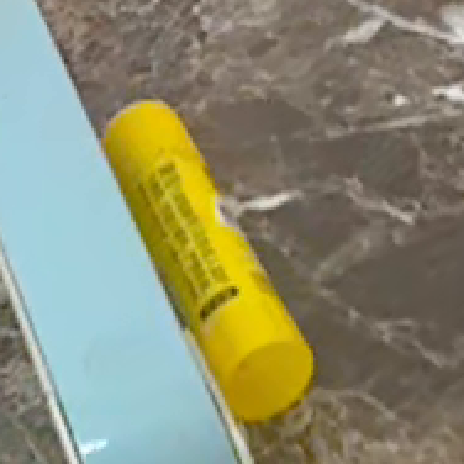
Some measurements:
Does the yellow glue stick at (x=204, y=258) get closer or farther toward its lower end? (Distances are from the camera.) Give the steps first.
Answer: Ends: lower (x=281, y=414); upper (x=130, y=107)
Axis, upper to lower (right, down, forward): [0.37, 0.66, -0.66]
Result: closer
